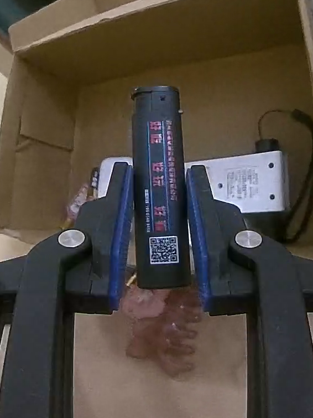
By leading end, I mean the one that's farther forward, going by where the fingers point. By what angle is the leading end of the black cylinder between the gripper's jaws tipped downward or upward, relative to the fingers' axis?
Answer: Up by 47°.
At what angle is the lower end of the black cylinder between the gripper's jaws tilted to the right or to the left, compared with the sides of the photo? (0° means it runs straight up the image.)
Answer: Right by 3°.
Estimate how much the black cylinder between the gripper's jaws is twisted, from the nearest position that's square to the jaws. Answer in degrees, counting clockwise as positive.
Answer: -4
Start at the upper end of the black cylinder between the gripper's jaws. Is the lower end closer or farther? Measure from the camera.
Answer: Closer.
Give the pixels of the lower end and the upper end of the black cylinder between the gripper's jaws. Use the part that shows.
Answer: x=166, y=290 and x=155, y=86
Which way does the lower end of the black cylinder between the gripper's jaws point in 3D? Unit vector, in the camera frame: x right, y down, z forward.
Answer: x=0.05, y=0.99, z=-0.14
